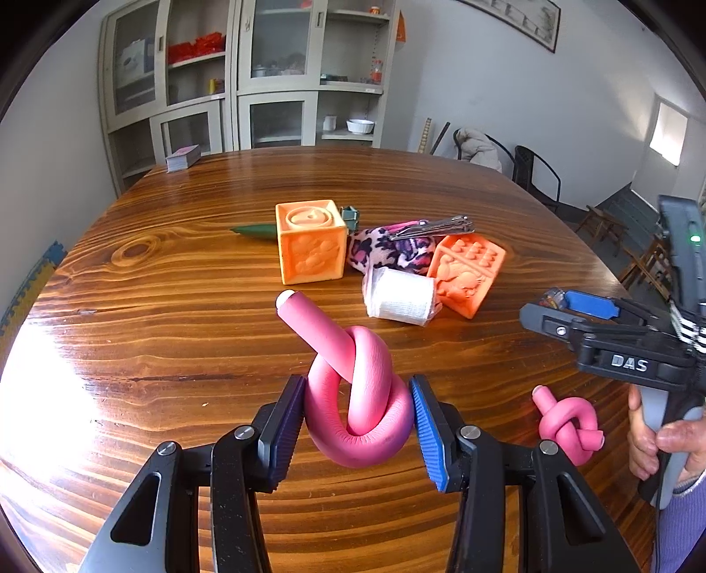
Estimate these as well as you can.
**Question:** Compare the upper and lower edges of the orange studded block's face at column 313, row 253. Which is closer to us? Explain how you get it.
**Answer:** Normal (right, down, forward): (0.25, 0.61, -0.75)
Result: the upper edge

